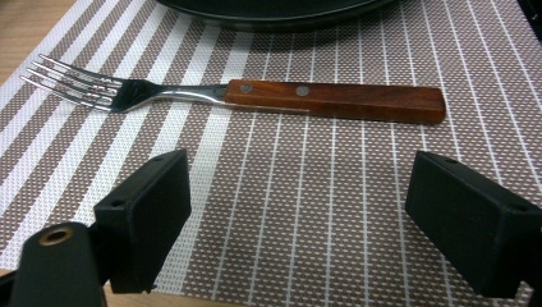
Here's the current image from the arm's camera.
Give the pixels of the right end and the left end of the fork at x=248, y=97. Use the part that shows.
x=446, y=106 and x=22, y=87
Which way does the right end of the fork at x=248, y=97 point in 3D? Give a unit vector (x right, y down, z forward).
x=0.97, y=0.09, z=-0.21
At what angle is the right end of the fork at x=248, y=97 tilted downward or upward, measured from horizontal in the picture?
3° down.
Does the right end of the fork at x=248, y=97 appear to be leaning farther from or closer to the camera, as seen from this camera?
Closer.
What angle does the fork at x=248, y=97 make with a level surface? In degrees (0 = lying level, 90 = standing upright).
2°.
